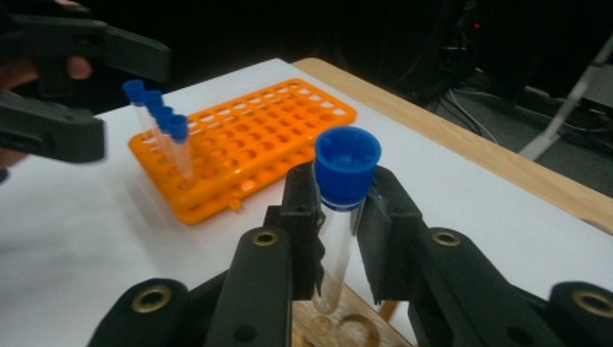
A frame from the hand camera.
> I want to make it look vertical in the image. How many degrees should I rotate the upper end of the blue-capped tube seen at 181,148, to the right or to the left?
Turn it right by 8°.
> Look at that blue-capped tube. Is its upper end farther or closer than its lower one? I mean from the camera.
Closer.
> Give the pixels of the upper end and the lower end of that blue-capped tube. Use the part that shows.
176,114 and 186,180
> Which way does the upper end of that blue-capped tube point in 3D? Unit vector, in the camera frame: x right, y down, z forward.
[0.19, -0.65, -0.74]
